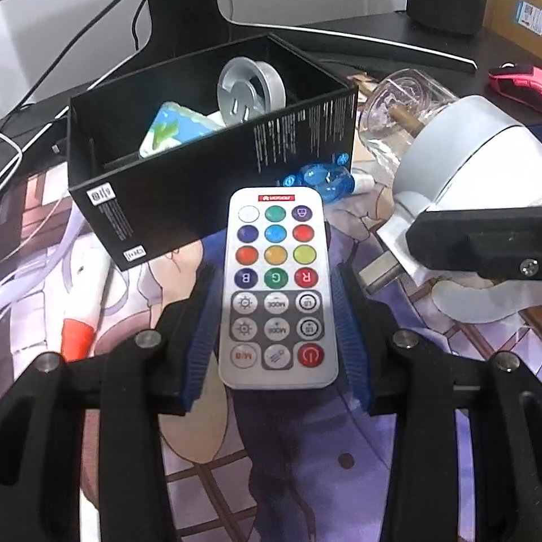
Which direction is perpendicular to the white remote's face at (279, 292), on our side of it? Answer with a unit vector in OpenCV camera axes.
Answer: [-0.03, -0.40, -0.92]
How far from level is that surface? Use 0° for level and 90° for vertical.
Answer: 8°.
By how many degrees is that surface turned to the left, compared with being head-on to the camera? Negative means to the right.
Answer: 1
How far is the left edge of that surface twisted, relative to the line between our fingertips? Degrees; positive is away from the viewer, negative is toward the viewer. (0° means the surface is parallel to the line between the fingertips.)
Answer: 2
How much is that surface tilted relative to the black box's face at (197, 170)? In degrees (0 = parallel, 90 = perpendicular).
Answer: 82°.
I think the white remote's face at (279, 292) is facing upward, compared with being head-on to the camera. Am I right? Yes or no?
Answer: Yes.
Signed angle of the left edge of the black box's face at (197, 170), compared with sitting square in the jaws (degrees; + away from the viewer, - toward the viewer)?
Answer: -28
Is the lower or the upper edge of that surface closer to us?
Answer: Upper.
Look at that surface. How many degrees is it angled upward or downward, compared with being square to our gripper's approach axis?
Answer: 27° down.
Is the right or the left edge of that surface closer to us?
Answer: Left.
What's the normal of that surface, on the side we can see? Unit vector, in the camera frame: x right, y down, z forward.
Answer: [0.47, 0.74, -0.49]
